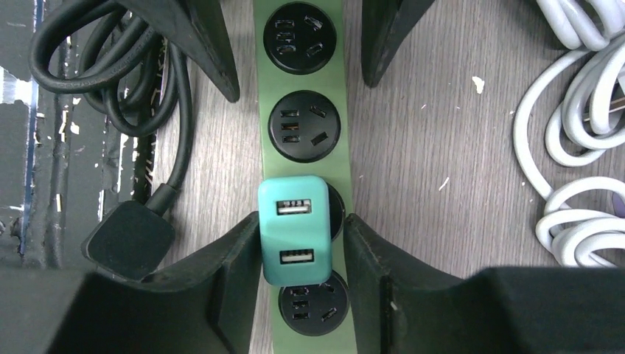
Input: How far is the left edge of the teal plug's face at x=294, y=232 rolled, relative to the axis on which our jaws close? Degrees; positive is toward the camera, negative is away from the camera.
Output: 2
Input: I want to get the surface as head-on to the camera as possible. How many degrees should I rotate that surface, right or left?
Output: 0 degrees
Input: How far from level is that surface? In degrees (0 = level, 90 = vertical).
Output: 0 degrees
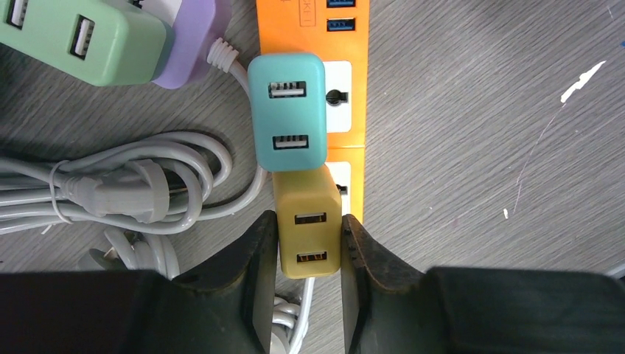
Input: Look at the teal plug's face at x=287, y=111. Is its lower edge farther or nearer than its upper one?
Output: farther
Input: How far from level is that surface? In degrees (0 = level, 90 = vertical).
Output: 4 degrees
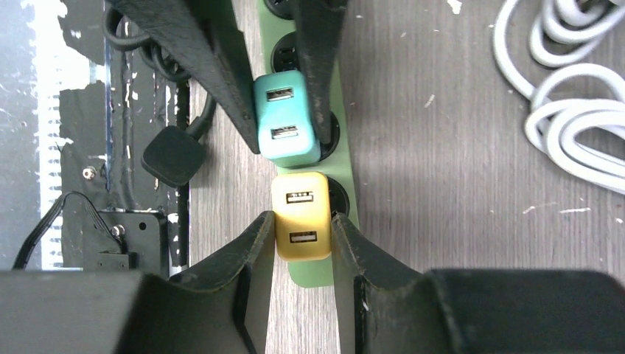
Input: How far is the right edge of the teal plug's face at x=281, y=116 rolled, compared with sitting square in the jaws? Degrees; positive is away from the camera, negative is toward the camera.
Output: -7
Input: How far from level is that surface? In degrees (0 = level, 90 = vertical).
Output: 3 degrees
